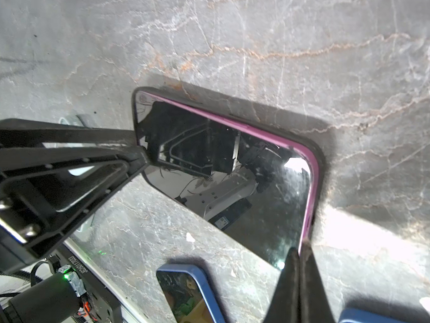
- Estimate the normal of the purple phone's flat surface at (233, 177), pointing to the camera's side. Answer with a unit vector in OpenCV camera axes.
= x=-0.73, y=0.30, z=-0.62
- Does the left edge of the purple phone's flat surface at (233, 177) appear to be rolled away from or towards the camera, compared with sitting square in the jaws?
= away from the camera
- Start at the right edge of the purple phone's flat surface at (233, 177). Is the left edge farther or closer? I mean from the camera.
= farther
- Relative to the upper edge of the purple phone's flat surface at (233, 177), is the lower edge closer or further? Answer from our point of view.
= further
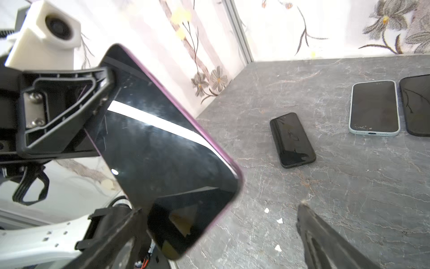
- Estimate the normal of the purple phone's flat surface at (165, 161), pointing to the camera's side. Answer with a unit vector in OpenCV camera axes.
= x=-0.37, y=-0.05, z=-0.93
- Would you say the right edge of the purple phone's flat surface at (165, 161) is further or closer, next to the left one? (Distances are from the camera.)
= closer
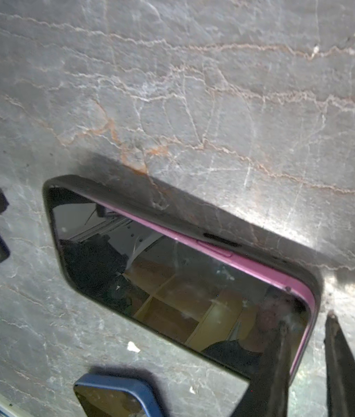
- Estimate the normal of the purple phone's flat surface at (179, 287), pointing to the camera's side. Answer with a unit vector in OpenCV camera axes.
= x=-0.64, y=0.29, z=-0.72
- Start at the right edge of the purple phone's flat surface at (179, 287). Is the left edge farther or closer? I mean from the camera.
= farther
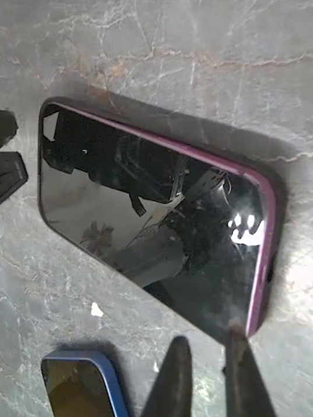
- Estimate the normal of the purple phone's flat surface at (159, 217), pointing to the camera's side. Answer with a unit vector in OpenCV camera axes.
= x=-0.66, y=0.28, z=-0.70
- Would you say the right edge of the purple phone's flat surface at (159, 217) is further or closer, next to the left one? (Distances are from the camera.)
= closer
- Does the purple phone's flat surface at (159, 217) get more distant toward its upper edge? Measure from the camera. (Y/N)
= N
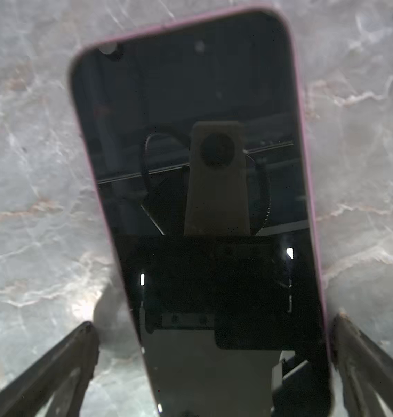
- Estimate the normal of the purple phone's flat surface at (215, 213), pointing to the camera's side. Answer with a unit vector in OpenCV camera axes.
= x=-0.09, y=0.17, z=-0.98
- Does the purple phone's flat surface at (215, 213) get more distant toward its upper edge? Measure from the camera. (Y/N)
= N
